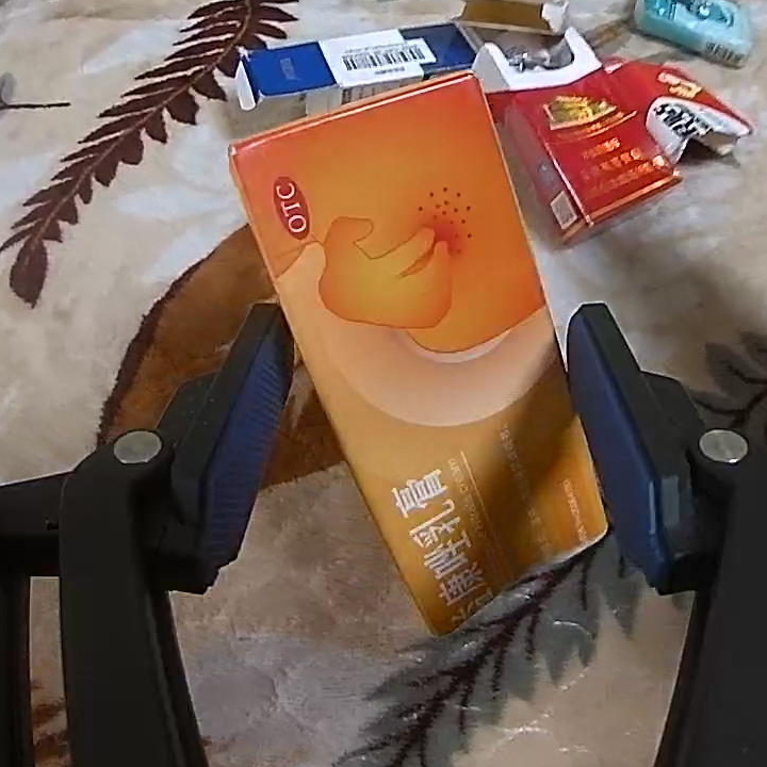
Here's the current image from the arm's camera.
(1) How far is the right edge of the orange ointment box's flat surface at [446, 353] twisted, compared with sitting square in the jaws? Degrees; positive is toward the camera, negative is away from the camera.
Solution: -21
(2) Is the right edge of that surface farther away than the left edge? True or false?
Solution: True.
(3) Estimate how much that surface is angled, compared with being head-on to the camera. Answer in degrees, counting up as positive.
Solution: -11
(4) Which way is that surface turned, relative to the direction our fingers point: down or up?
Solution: Up.
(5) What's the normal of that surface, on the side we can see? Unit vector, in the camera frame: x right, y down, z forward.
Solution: (0.30, 0.22, -0.93)
